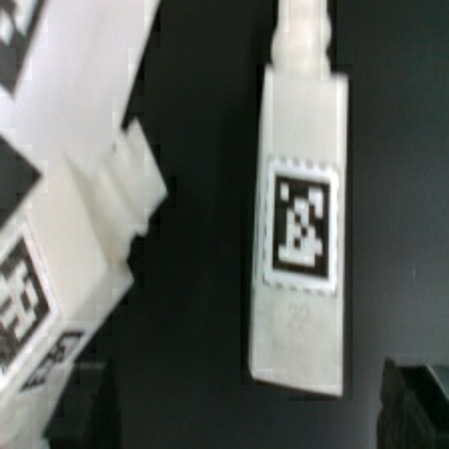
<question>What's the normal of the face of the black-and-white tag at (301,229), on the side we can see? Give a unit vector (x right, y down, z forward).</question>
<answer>x=-0.03, y=-0.17, z=-0.99</answer>
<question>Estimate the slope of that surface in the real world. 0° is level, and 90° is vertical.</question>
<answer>1 deg</answer>
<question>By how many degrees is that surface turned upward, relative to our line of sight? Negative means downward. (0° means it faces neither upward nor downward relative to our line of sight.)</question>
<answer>9</answer>
